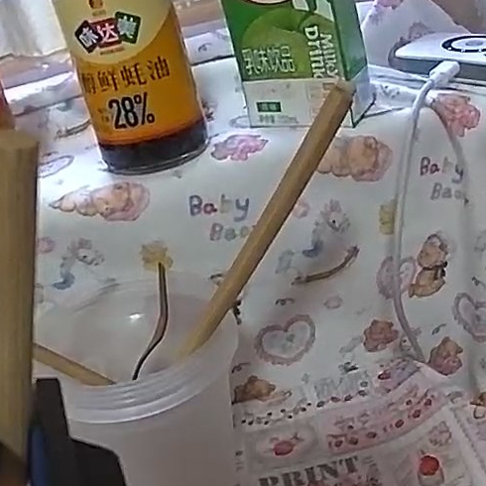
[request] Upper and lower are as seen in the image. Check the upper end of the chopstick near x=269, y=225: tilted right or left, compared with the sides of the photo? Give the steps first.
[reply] Ends: upper x=346, y=81; lower x=181, y=363
Result: right
